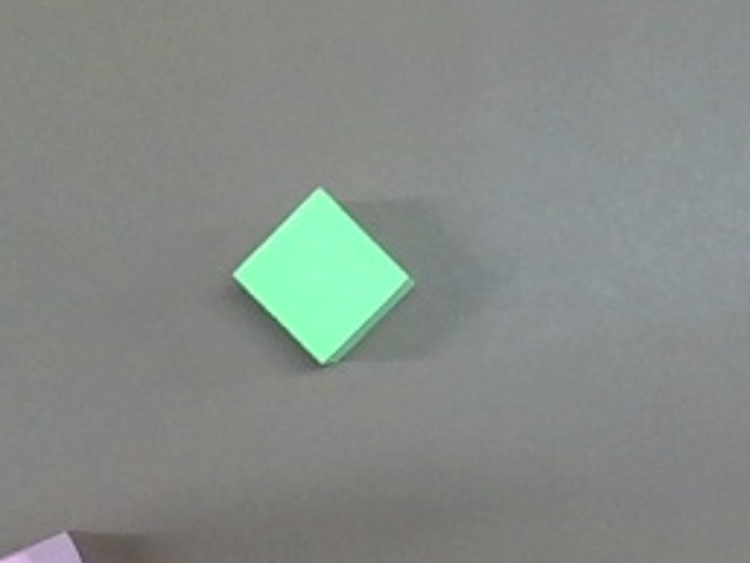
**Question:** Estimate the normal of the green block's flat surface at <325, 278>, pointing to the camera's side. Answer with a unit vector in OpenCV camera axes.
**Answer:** (-0.13, -0.07, -0.99)

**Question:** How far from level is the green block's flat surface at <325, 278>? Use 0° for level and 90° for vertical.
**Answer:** 2°

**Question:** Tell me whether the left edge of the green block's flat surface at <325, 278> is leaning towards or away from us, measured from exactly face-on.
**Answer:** Away from us

